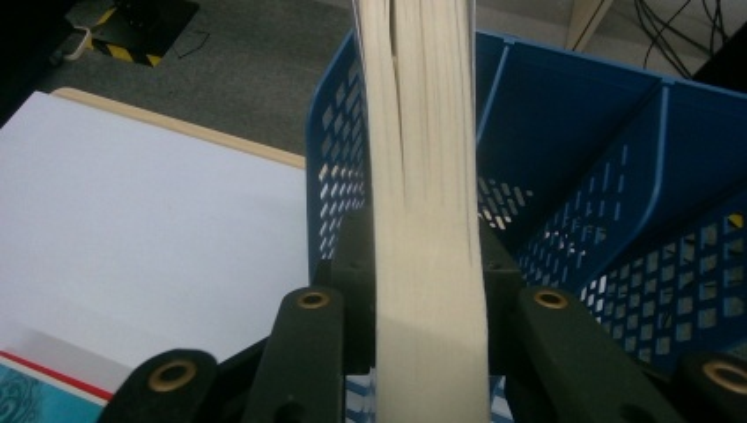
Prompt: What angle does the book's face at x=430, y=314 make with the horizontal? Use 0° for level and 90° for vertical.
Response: 9°

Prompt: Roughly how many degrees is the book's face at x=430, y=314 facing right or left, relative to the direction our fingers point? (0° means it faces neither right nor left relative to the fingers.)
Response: left by 1°

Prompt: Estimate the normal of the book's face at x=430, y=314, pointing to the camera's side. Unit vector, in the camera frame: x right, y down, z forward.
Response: x=-0.01, y=-0.26, z=-0.97

